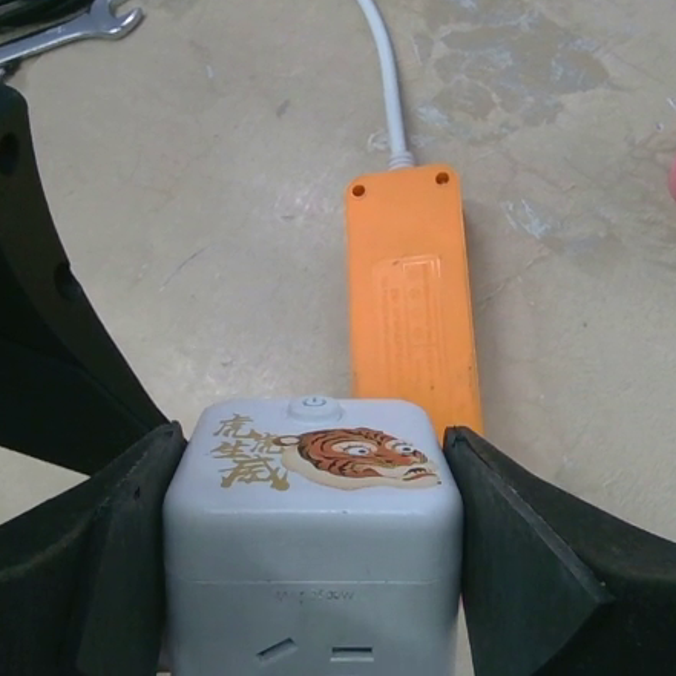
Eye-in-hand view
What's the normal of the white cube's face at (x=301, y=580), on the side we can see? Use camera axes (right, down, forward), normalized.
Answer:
x=0.03, y=0.21, z=-0.98
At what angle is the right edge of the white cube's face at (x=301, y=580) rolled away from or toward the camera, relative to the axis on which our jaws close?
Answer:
0 deg.
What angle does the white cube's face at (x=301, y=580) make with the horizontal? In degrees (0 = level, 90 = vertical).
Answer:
30 deg.
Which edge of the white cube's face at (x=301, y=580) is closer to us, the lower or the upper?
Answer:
The upper edge.
